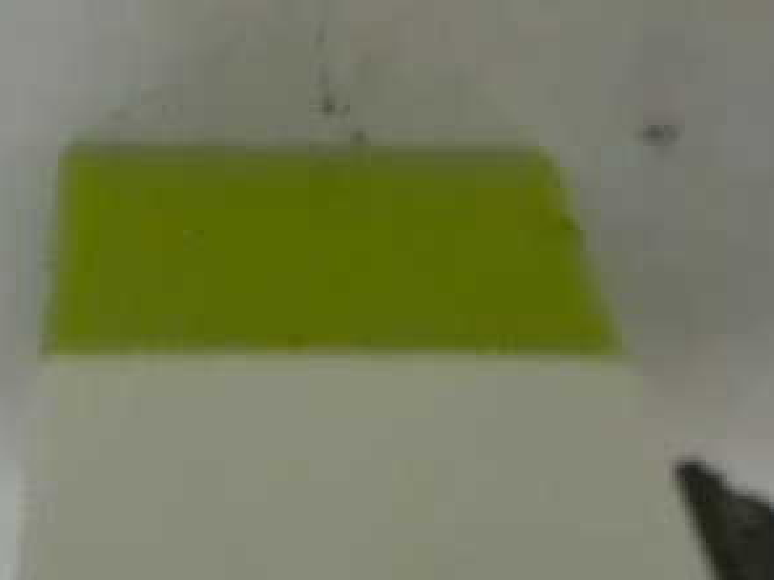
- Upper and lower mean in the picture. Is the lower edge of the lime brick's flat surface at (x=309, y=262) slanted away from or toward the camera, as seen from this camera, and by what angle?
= Toward by 58°.
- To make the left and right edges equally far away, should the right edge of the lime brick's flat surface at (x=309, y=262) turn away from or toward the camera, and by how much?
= Turn it toward the camera by 4°.
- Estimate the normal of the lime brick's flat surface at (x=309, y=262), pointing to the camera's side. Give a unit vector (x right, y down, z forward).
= x=0.06, y=-0.84, z=-0.54
